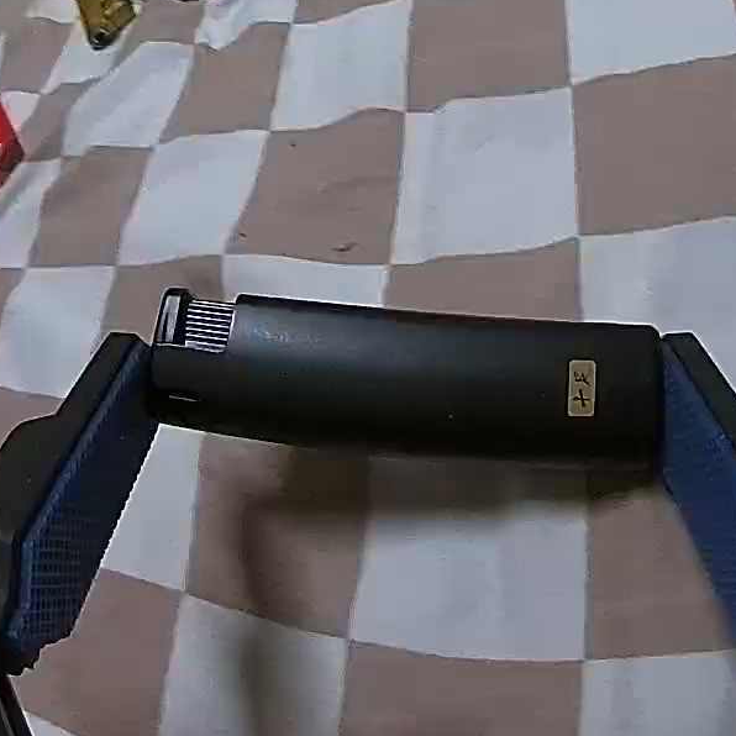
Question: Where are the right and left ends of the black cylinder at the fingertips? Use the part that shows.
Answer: [662, 395] and [151, 357]

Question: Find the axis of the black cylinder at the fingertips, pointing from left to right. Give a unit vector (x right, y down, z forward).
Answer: x=0.99, y=0.08, z=-0.11

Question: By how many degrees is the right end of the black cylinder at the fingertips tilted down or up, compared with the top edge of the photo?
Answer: 4° down

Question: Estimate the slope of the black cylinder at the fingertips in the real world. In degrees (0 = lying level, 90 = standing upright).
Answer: 20°

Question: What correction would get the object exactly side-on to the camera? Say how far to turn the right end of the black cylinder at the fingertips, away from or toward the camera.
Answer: Turn it 4° away from the camera

